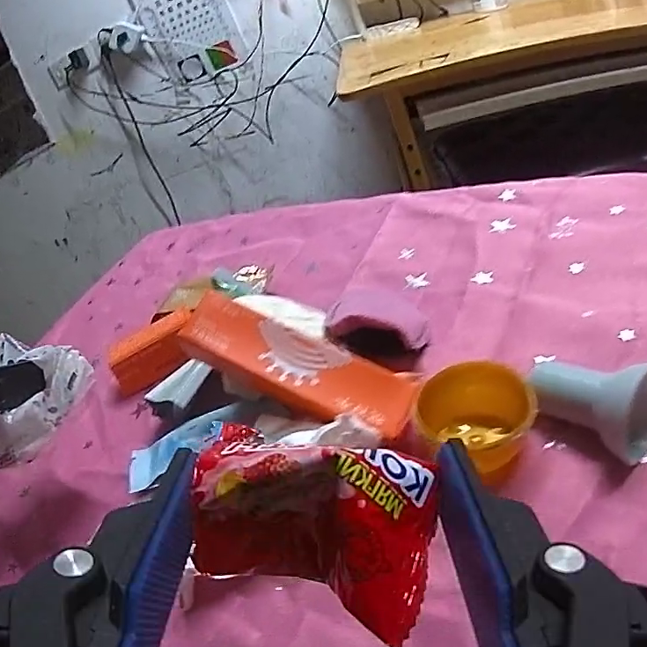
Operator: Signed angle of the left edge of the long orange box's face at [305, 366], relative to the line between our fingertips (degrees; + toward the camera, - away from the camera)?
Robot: 0
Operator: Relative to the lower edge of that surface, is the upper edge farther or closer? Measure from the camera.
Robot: Farther.
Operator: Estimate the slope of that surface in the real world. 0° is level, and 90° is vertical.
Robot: 33 degrees.
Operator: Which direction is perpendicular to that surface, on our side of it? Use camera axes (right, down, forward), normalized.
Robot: (0.01, -0.48, -0.88)
